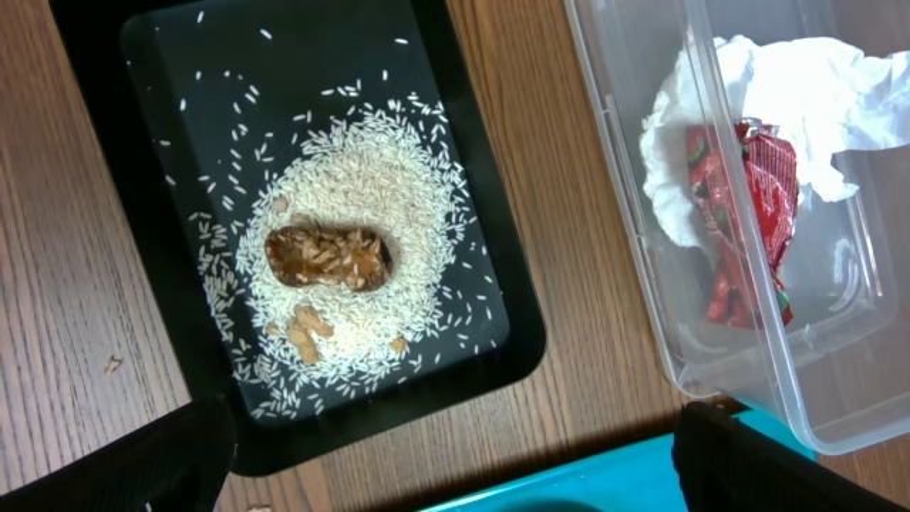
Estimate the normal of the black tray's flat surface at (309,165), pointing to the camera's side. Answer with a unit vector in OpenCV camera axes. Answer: (0.17, 0.01, -0.99)
